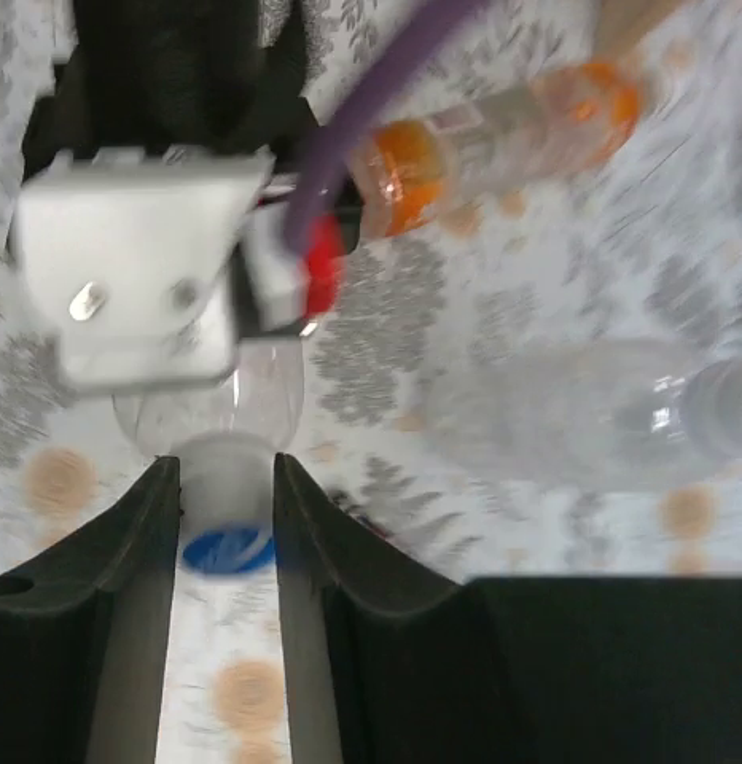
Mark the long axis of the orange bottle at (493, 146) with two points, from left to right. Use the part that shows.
(353, 196) and (665, 85)
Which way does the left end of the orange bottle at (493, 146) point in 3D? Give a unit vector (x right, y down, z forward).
[-0.88, 0.36, -0.32]
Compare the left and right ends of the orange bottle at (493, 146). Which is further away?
Right.
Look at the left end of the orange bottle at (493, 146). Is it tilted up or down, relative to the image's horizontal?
Down.
